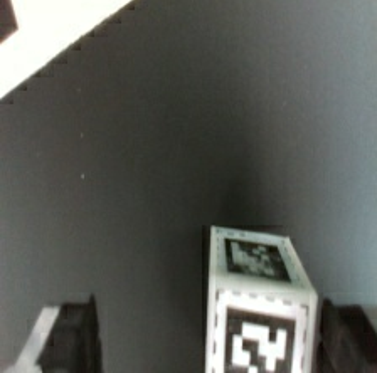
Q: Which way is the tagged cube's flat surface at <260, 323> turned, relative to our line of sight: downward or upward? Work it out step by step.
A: Normal (right, down, forward): x=-0.11, y=0.20, z=-0.97
Result: Downward.
